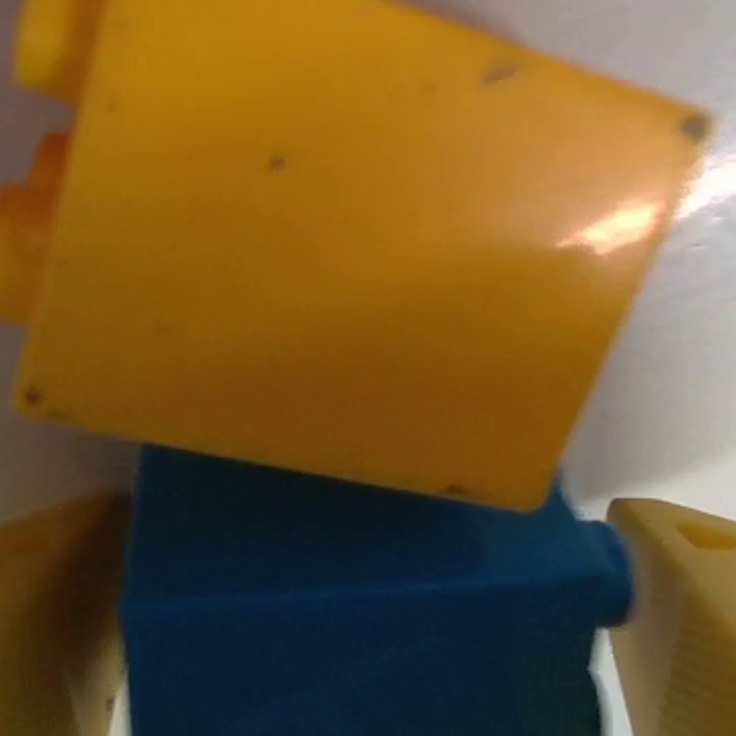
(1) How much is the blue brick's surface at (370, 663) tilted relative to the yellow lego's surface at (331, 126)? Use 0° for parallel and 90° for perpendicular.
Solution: 1 degree
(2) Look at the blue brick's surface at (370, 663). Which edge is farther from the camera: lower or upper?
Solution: Lower
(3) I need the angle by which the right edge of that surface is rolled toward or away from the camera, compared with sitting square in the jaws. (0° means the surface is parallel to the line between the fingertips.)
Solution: 9 degrees away
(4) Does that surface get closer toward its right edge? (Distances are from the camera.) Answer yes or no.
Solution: No
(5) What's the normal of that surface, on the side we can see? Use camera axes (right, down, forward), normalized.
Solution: (0.17, 0.40, -0.90)
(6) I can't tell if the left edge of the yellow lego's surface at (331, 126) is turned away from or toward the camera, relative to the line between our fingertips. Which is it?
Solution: Toward
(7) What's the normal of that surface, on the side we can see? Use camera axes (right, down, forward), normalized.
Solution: (0.17, 0.42, -0.89)
